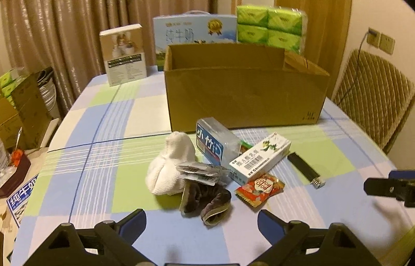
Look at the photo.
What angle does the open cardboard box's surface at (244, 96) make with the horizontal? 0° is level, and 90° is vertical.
88°
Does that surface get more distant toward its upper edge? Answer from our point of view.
No
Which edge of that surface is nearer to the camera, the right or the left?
Left
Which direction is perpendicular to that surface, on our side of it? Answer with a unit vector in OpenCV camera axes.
(0.16, 0.62, -0.77)
